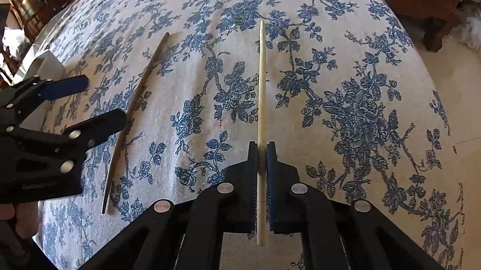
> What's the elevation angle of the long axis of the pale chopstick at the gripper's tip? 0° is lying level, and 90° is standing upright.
2 deg
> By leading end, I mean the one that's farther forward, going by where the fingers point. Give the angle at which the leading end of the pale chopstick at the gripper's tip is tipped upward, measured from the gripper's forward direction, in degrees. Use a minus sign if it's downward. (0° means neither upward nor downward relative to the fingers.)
42
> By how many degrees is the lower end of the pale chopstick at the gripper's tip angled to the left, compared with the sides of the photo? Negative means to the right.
0
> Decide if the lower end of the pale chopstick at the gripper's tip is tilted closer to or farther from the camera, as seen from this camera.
closer
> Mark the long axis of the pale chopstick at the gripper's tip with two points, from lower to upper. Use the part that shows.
x=262, y=245 and x=262, y=20
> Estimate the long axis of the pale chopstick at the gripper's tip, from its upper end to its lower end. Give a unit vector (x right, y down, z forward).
[-0.05, 0.92, -0.40]
